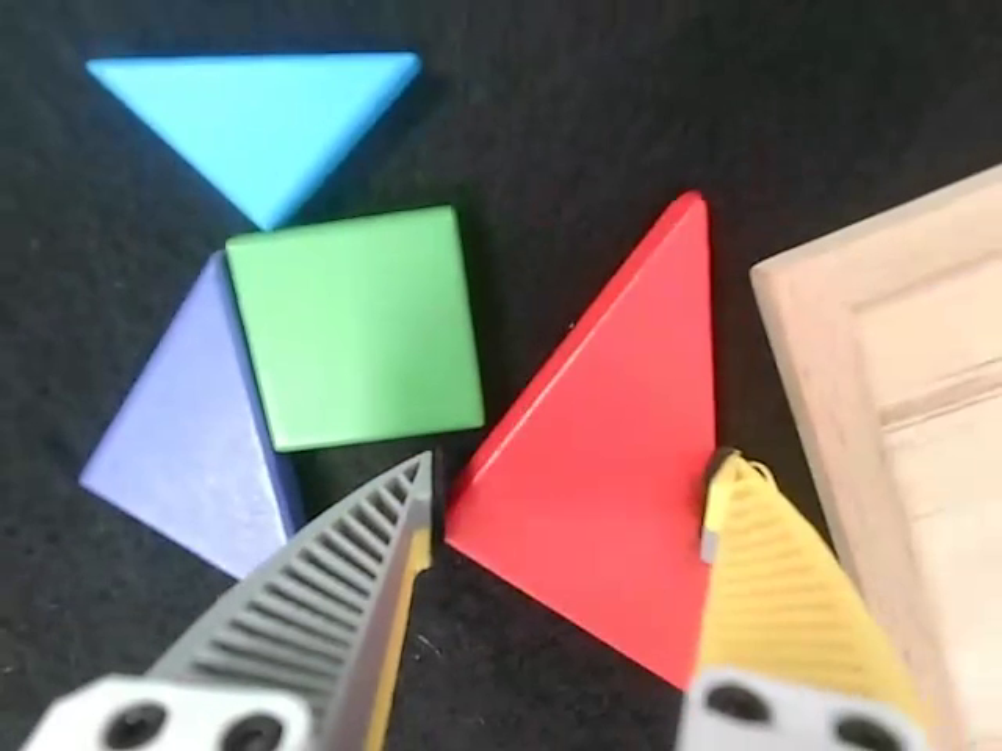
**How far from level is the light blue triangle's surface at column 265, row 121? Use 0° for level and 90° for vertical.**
1°

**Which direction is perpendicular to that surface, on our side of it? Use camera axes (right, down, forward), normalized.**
(-0.02, 0.33, -0.95)

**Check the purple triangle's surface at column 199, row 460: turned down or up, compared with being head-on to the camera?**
Down

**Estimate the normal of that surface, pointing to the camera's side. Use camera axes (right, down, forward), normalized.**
(0.04, 0.32, -0.95)

